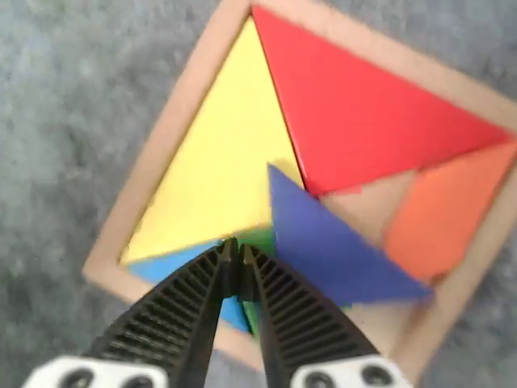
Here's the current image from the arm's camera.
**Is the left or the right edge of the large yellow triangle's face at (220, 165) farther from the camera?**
the left edge

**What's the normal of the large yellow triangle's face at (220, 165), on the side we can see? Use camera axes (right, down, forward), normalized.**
[-0.08, 0.06, -0.99]

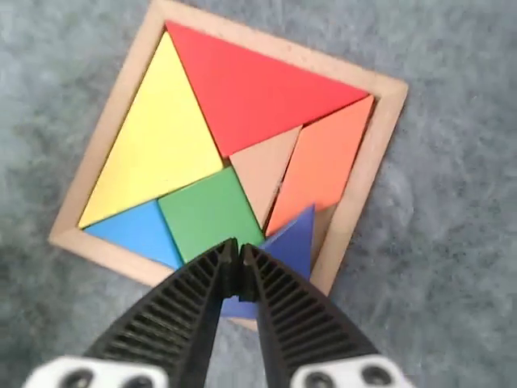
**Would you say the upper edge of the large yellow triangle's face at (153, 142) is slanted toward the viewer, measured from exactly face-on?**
nope

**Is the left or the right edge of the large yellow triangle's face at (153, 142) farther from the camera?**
the left edge

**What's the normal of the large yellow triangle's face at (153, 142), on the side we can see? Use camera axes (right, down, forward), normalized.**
[-0.07, -0.08, -0.99]

